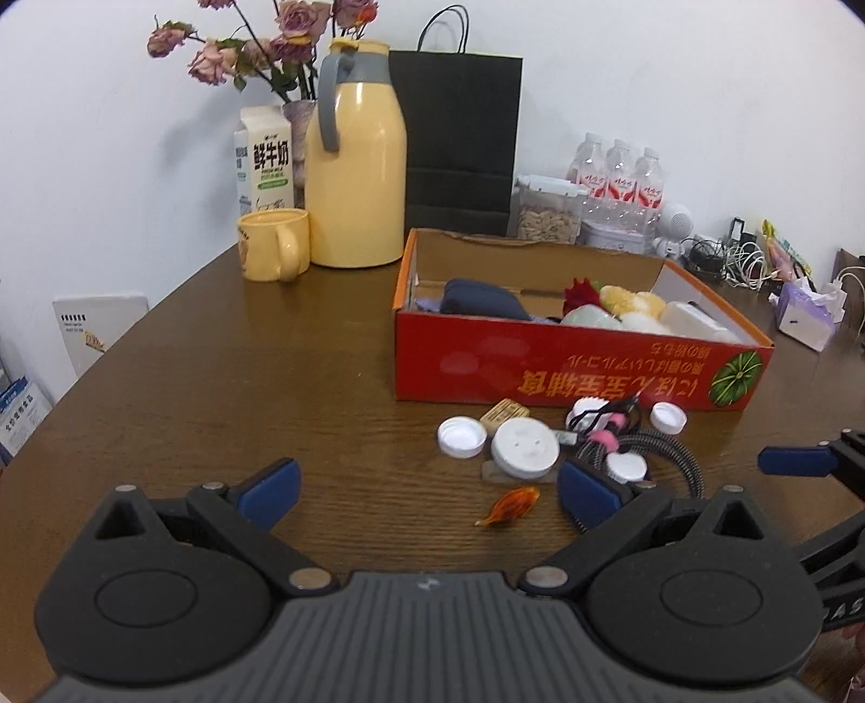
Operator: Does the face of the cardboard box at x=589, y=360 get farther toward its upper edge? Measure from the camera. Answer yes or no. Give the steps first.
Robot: Normal (right, down, forward): (-0.01, 0.55, -0.84)
Result: No
